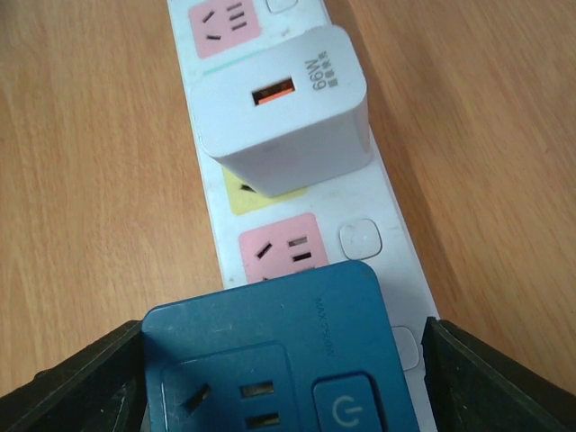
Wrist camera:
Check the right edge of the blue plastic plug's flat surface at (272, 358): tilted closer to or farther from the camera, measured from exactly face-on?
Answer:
closer to the camera
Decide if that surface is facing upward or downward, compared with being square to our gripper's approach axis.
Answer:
upward
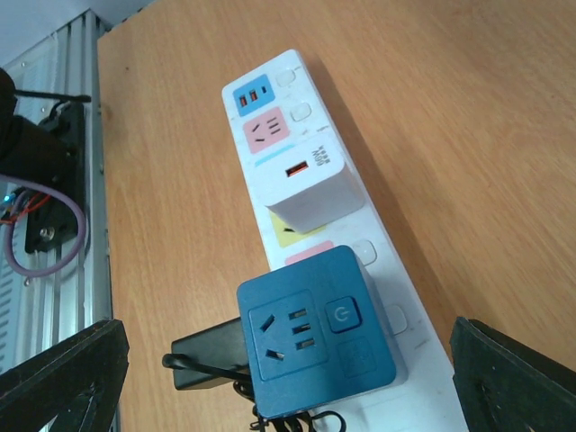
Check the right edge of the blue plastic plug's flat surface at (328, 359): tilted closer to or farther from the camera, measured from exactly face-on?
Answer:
closer to the camera
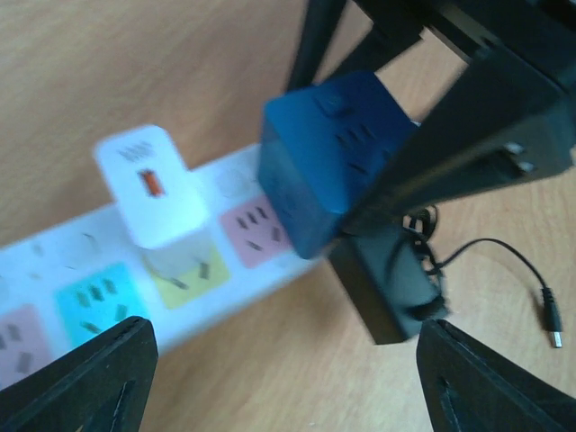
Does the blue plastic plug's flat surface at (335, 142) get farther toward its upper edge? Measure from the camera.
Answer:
yes
